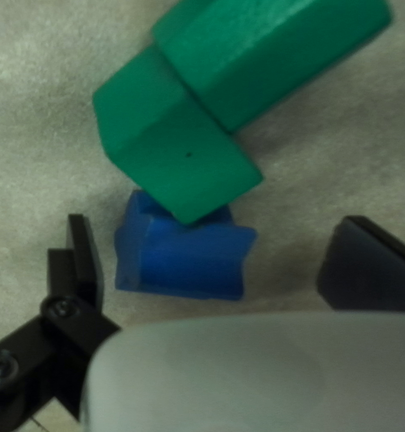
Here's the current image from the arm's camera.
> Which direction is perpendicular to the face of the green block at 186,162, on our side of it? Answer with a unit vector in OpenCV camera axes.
[0.25, 0.68, -0.69]
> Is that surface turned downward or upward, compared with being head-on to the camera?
Down.
